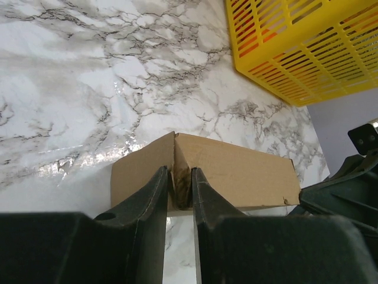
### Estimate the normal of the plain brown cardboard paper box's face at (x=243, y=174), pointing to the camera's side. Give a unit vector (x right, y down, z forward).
x=0.68, y=-0.36, z=-0.64

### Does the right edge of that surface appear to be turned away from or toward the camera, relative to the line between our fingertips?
Away.

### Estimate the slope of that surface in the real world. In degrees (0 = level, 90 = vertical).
6°.

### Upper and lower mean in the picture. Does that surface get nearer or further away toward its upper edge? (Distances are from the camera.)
Further away.

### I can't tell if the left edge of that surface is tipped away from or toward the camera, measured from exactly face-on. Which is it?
Toward.

